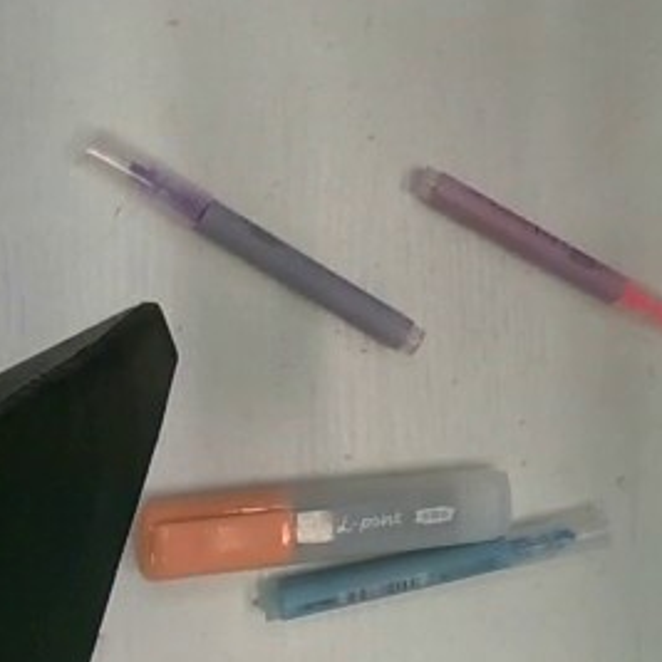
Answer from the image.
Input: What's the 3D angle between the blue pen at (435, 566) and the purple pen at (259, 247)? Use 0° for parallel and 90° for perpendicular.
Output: 38 degrees.
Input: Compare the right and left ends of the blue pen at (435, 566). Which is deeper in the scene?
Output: The right end.
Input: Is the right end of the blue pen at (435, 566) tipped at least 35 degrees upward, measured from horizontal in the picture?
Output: No.
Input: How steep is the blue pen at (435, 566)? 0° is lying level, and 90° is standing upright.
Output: 4 degrees.
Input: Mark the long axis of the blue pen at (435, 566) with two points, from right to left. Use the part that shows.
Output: (608, 525) and (257, 608)
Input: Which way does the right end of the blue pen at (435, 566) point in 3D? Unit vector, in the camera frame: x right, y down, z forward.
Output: [0.96, -0.12, 0.24]
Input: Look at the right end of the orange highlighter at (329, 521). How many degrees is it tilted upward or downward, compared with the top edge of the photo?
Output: Upward by 7 degrees.
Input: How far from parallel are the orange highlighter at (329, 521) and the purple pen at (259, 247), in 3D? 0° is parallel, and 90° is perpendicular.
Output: 34 degrees.
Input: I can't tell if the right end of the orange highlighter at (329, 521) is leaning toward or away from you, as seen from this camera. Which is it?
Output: Away from me.
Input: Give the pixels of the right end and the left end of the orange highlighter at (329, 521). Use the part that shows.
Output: (510, 497) and (137, 545)
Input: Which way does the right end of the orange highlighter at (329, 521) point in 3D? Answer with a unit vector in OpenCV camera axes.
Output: [0.96, -0.04, 0.27]
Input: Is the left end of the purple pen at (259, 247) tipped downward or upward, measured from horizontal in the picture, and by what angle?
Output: Upward by 32 degrees.
